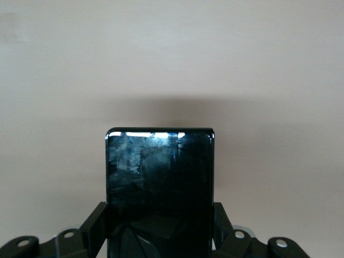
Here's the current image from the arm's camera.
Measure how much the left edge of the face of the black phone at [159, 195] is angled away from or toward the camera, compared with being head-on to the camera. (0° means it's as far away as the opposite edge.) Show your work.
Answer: Normal (right, down, forward): x=-0.02, y=0.03, z=-1.00
Result: 5 degrees away
